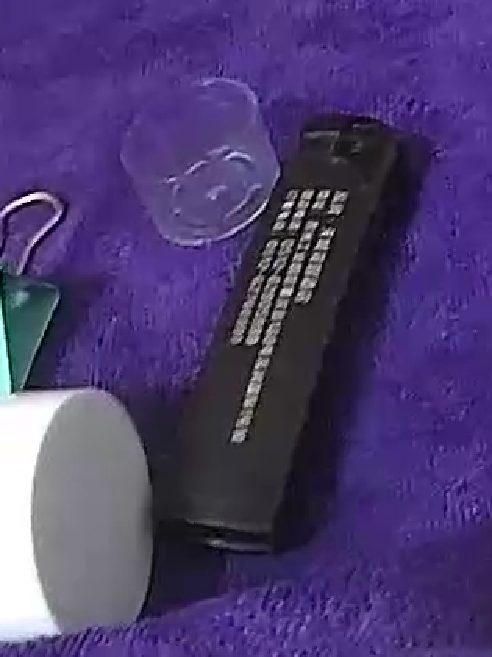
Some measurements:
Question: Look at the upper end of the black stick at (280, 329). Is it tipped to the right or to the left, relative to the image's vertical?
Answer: Right

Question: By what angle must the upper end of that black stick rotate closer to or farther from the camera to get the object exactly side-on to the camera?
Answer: Turn it 32° closer to the camera

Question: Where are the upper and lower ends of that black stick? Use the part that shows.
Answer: (365, 115) and (212, 548)

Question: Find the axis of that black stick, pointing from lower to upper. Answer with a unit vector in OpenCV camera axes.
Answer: x=0.31, y=-0.81, z=0.50

